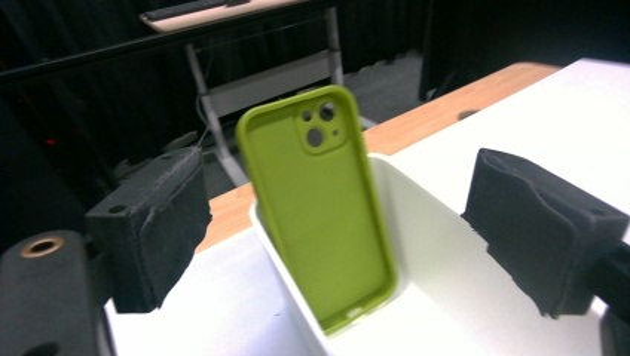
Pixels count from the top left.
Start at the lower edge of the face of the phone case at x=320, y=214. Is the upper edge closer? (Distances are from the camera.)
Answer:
Yes.
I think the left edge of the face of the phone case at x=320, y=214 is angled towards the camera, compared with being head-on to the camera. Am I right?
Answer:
Yes.
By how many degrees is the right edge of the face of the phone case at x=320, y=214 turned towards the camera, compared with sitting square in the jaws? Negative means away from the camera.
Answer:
-22
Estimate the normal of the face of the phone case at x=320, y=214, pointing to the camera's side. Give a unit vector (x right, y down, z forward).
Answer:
x=0.37, y=0.12, z=-0.92
